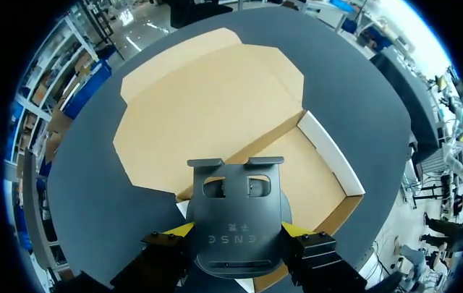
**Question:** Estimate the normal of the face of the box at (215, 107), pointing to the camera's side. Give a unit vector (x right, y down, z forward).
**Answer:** x=0.09, y=-0.18, z=-0.98

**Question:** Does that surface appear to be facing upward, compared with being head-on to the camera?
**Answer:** yes

